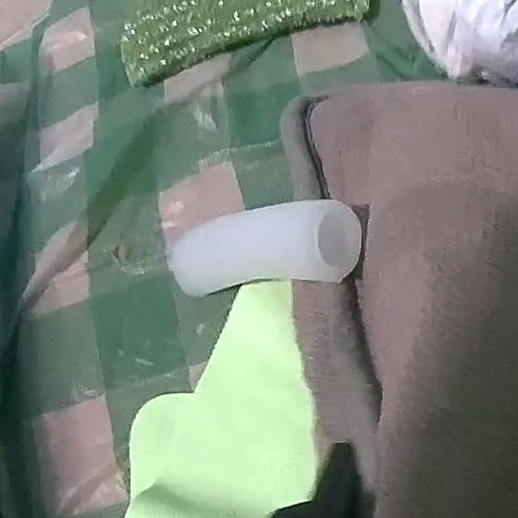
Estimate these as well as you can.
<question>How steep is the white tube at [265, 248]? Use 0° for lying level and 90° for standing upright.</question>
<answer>25°</answer>
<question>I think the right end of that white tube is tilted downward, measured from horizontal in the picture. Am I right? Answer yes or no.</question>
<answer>no</answer>
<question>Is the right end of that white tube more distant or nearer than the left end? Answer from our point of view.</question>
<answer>nearer</answer>
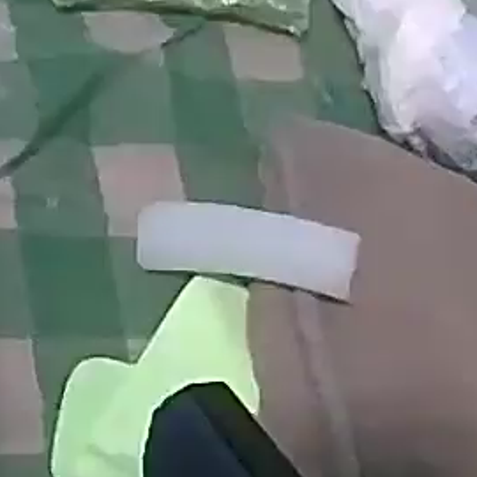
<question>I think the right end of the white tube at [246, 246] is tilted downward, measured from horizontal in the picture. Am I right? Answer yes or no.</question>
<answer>yes</answer>
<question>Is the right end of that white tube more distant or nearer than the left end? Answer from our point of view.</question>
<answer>nearer</answer>
